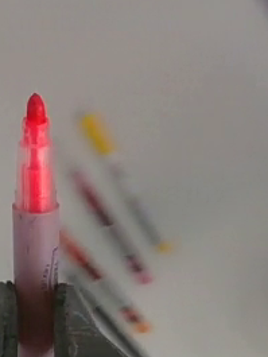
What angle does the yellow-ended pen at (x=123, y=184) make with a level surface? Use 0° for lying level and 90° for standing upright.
1°
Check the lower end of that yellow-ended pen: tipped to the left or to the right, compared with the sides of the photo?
Right
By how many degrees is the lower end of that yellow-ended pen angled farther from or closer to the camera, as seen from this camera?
5° closer
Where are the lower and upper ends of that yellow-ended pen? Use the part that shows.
(x=161, y=255) and (x=85, y=113)
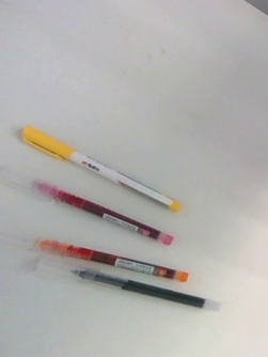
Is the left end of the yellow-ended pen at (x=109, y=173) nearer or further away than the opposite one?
Further away
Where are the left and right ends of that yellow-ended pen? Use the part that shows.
(x=21, y=132) and (x=180, y=207)
